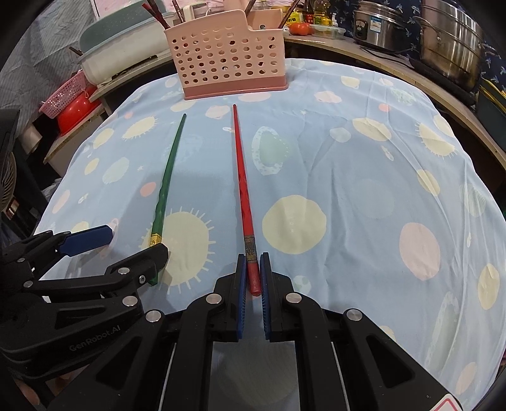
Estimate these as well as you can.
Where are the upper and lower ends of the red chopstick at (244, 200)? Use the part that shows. (234, 104) and (256, 296)
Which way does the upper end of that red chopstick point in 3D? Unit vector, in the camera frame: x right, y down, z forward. [-0.12, -0.80, 0.58]
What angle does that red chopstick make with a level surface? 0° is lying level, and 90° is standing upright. 1 degree
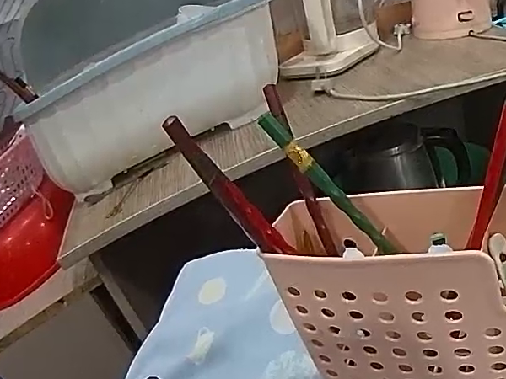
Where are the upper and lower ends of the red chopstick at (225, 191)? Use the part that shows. (165, 120) and (288, 261)
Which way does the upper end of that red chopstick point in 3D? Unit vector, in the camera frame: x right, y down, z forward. [-0.53, -0.60, -0.60]
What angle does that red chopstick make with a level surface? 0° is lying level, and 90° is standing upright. 71 degrees
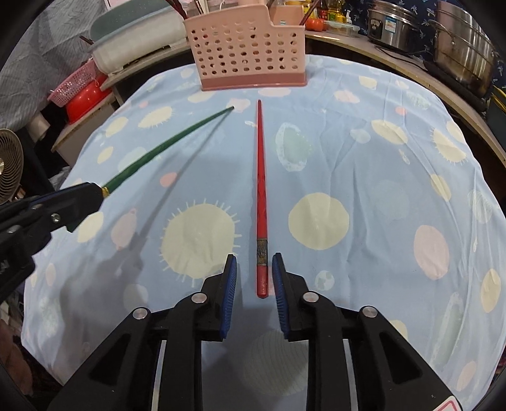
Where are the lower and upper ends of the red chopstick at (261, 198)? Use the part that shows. (262, 298) and (259, 99)
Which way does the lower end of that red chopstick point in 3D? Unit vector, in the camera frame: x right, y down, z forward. [-0.01, 0.83, -0.55]
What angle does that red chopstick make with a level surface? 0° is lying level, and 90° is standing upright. 1 degree
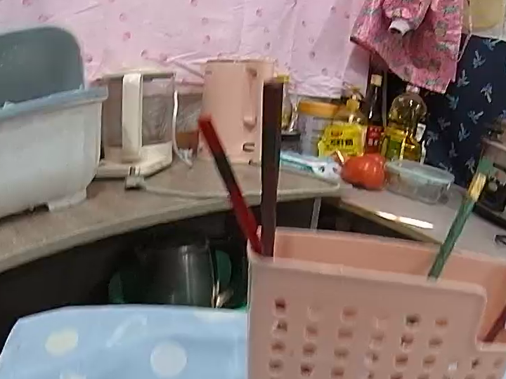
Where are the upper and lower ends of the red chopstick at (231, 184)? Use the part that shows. (202, 115) and (259, 254)
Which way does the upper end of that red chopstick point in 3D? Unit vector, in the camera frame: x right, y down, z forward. [-0.32, -0.90, -0.28]
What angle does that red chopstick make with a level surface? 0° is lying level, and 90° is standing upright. 68 degrees
